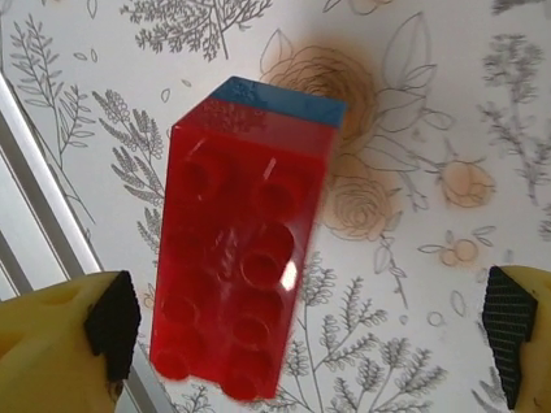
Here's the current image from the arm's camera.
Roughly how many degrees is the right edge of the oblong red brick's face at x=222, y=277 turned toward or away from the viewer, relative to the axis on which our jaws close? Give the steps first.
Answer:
Normal (right, down, forward): x=-0.23, y=0.46, z=-0.86
Line between the fingertips: x=1.00, y=-0.01, z=-0.06
Result: Toward by 11 degrees
